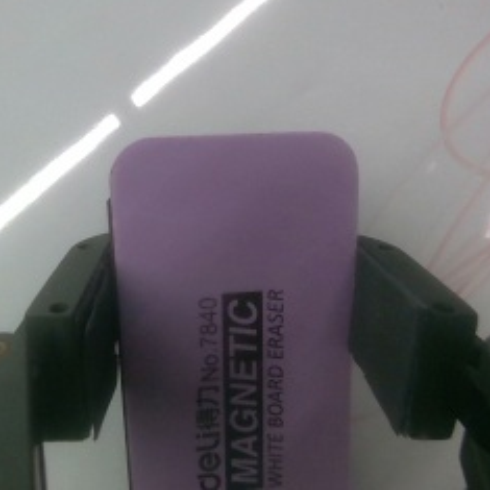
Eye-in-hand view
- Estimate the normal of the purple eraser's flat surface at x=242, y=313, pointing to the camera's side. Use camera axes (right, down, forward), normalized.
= [0.16, 0.06, -0.98]
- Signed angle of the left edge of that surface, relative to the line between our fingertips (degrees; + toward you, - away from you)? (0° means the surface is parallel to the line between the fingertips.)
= 2
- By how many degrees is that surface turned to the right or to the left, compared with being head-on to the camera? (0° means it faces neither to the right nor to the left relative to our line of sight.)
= 9 deg right.
